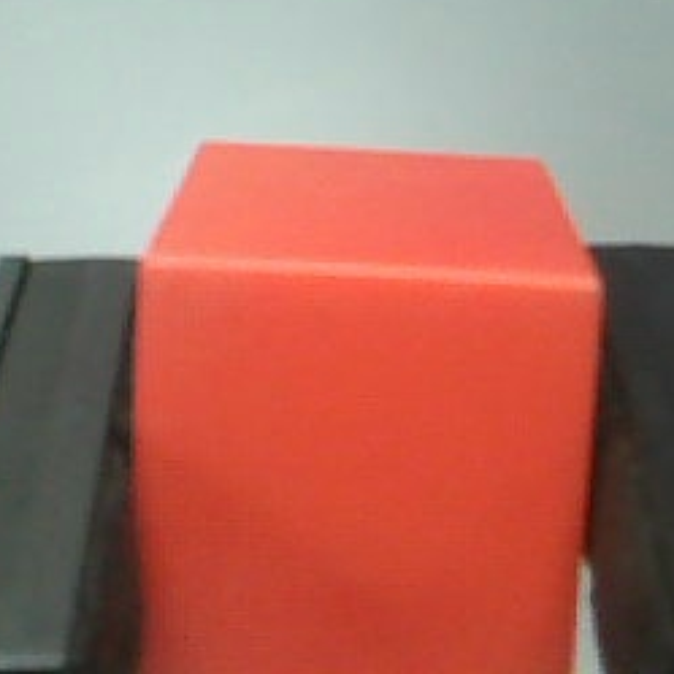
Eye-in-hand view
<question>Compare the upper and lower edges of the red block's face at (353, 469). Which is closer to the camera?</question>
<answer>upper</answer>
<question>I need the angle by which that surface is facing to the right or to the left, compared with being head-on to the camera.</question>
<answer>4 degrees right</answer>
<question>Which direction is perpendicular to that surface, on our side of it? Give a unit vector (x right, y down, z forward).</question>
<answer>(0.04, 0.48, -0.88)</answer>
